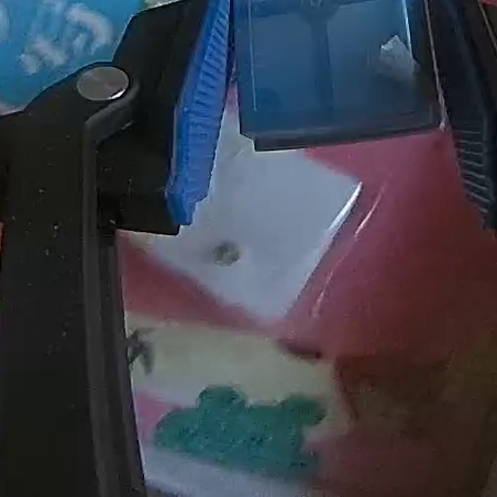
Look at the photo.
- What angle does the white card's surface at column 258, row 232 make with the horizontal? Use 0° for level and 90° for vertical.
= 6°
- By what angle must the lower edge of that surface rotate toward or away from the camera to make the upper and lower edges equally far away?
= turn it toward the camera by 4°
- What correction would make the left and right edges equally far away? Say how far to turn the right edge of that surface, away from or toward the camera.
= turn it away from the camera by 10°
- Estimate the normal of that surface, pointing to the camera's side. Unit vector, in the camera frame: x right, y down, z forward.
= [-0.18, 0.10, -0.98]
